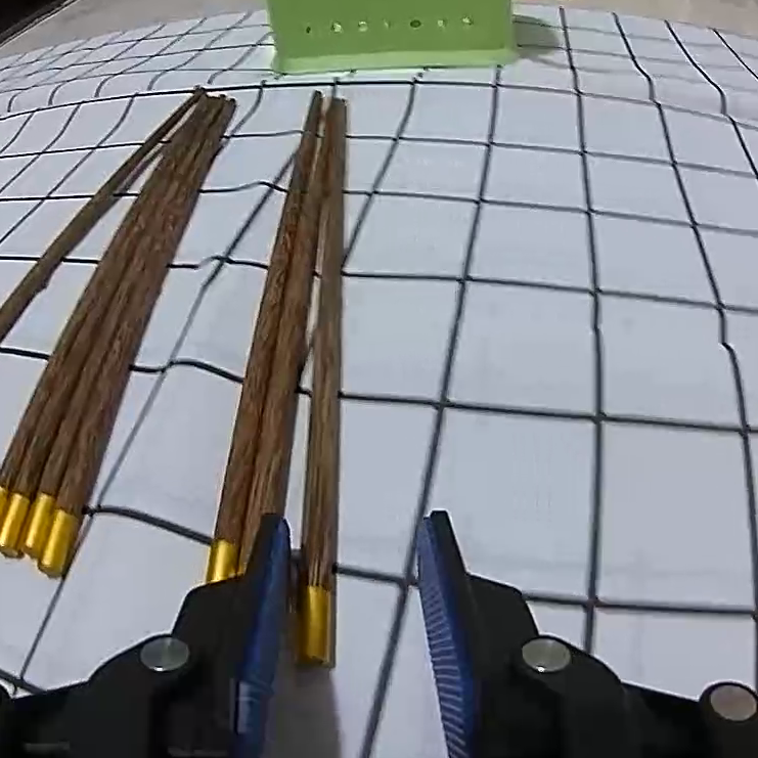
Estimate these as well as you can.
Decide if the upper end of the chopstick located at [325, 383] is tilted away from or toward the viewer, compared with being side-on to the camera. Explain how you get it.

Ends: upper [339, 100]; lower [315, 666]
Axis, lower to upper (right, down, forward): x=-0.02, y=-0.75, z=0.66
Result: away from the viewer

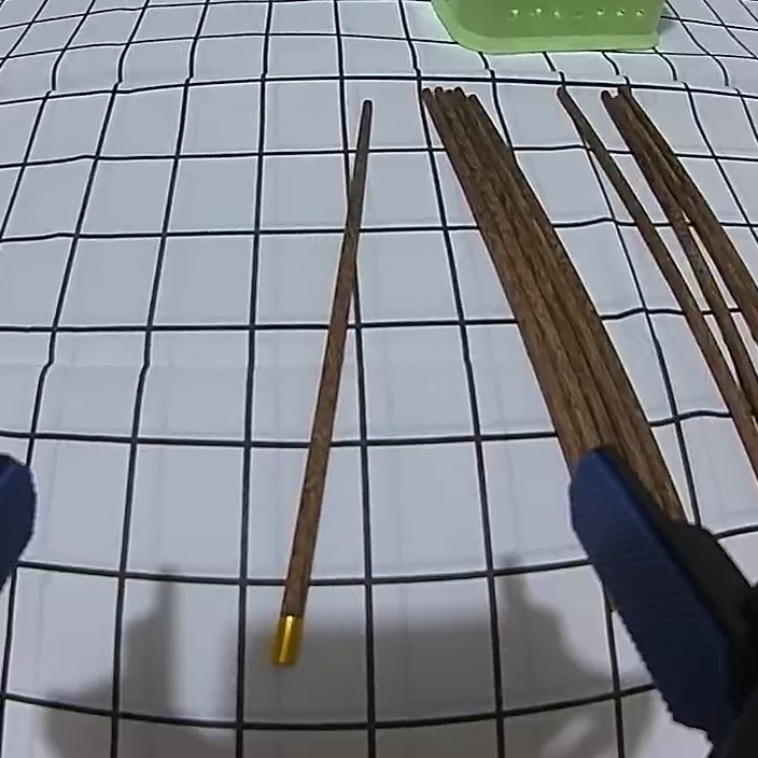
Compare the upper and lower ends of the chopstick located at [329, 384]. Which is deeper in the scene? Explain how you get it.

Ends: lower [284, 666]; upper [368, 101]
Axis, upper to lower (right, down, forward): x=-0.09, y=0.89, z=-0.45
Result: the upper end

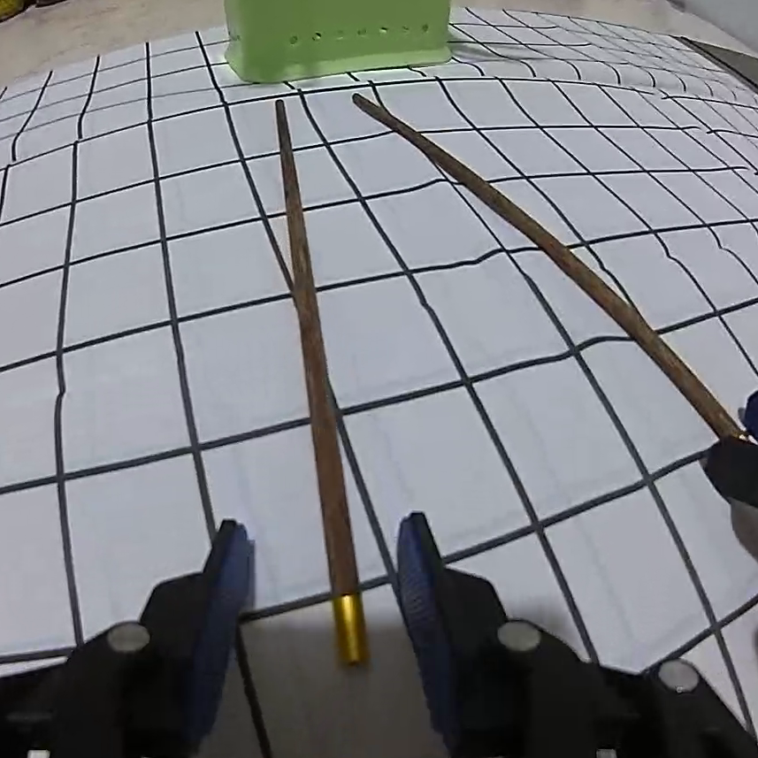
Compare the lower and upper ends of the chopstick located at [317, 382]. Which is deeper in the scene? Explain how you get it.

Ends: lower [355, 665]; upper [279, 100]
Axis, upper to lower (right, down, forward): x=0.17, y=0.80, z=-0.57
Result: the upper end

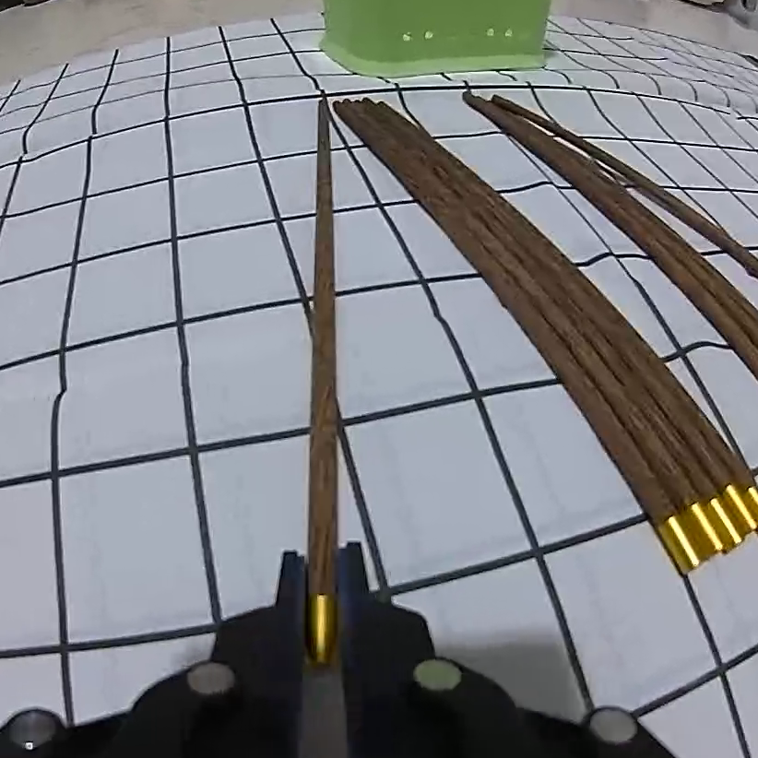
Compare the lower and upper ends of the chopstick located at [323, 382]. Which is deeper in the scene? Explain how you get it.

Ends: lower [320, 665]; upper [324, 100]
Axis, upper to lower (right, down, forward): x=0.05, y=0.79, z=-0.62
Result: the upper end

